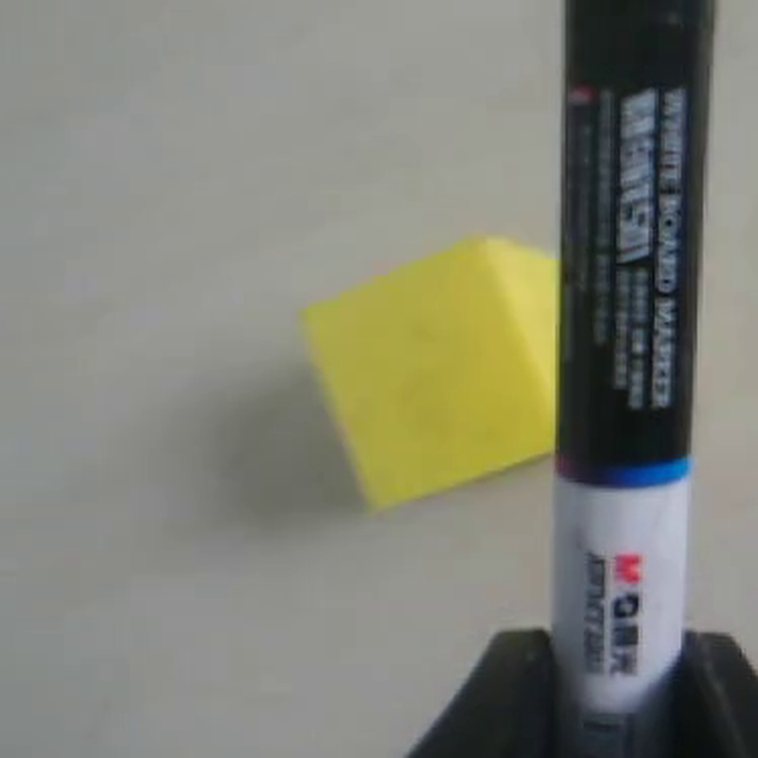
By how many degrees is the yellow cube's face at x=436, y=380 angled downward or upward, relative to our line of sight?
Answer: down by 1 deg
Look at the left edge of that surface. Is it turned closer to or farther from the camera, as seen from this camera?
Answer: farther
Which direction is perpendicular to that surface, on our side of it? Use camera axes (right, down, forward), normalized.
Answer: x=-0.50, y=0.02, z=-0.87
